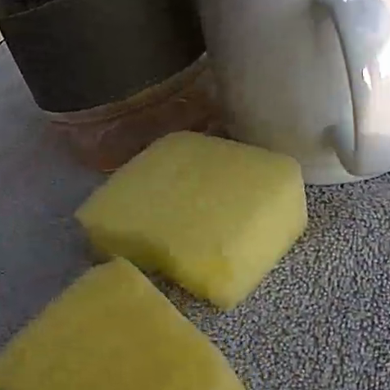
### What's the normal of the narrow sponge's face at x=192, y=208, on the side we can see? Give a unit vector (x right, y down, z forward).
[-0.26, -0.74, -0.62]

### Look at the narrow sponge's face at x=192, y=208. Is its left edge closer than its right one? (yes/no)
No.

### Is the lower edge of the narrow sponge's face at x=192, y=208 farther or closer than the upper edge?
Closer.

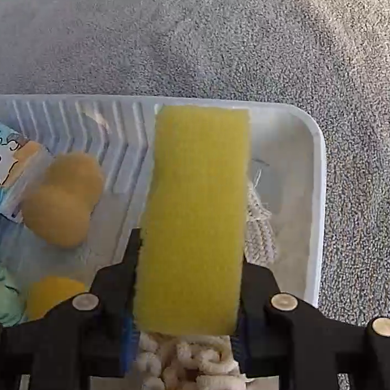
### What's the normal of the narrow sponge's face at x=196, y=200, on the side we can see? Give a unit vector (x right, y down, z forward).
[0.00, -0.19, -0.98]

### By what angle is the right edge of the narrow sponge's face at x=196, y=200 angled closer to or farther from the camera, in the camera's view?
0°.

